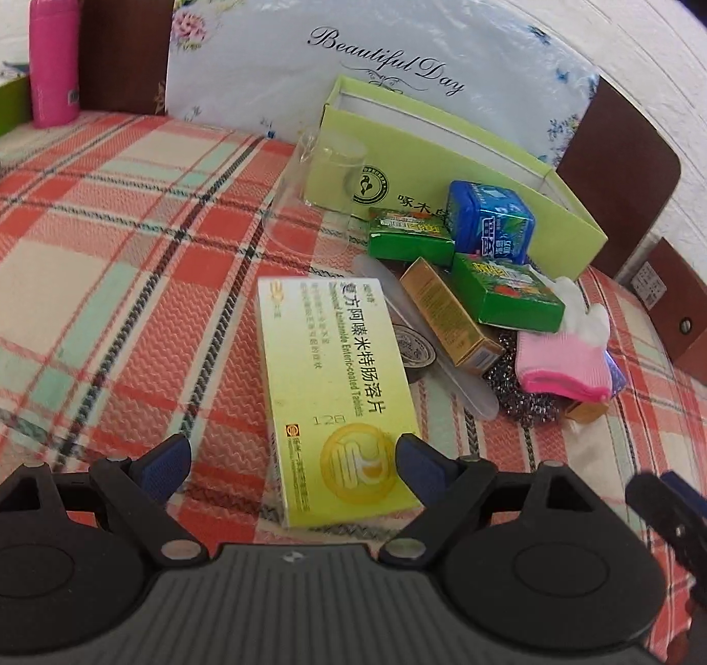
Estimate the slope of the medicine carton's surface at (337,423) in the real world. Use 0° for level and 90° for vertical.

17 degrees

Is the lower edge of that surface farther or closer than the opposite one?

closer

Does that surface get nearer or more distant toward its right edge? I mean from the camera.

more distant

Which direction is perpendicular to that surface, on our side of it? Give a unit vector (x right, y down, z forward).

(0.21, -0.42, -0.88)

